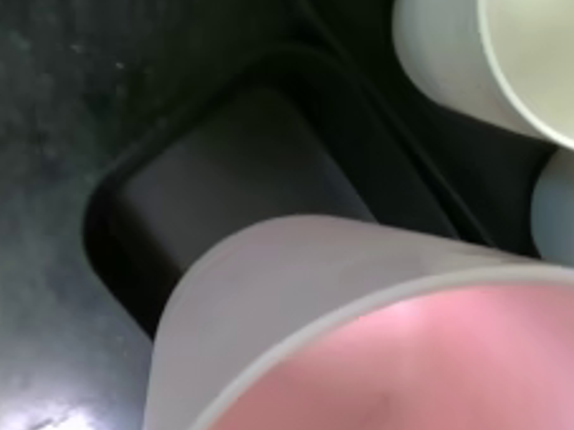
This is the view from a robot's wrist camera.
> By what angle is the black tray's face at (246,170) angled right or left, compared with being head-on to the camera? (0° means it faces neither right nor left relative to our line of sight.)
12° right.
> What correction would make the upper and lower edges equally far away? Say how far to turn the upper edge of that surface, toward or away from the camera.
Turn it 1° away from the camera.
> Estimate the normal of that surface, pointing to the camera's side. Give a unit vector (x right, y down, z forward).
x=0.25, y=0.07, z=-0.97
